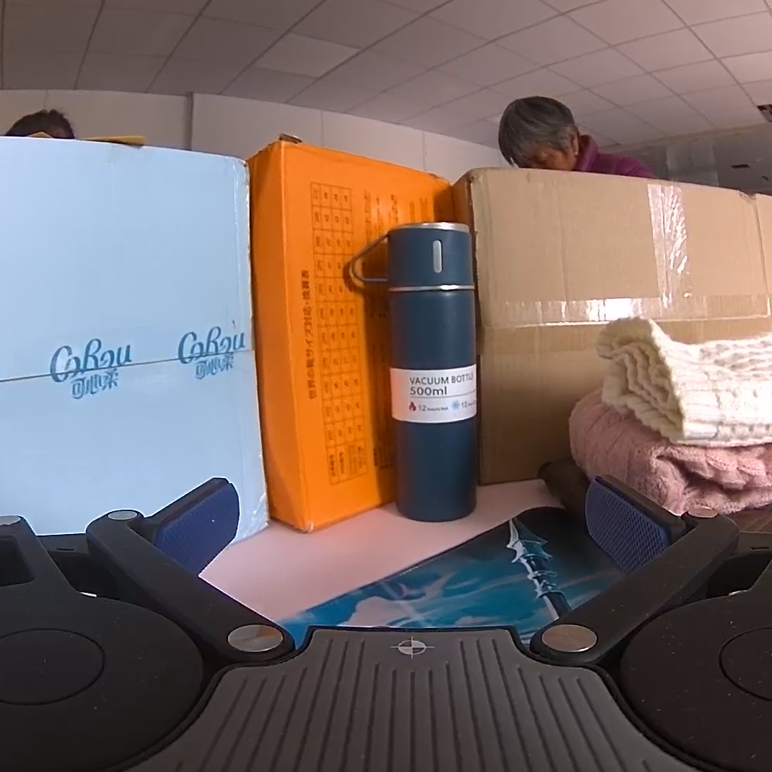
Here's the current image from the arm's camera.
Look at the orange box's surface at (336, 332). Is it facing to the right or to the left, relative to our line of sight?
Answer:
right
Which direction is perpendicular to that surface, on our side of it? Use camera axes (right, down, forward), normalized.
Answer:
[0.71, 0.04, -0.71]
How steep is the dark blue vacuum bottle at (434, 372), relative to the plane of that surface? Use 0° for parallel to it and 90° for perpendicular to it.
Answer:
2°
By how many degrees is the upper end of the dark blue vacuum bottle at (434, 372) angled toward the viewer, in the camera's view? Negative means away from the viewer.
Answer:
8
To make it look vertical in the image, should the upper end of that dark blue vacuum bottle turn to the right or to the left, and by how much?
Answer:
turn it 2° right
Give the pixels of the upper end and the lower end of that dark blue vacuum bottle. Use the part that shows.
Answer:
(428, 223) and (438, 521)
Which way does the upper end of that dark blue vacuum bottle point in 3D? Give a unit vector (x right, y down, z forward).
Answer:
[-0.04, -0.99, -0.14]
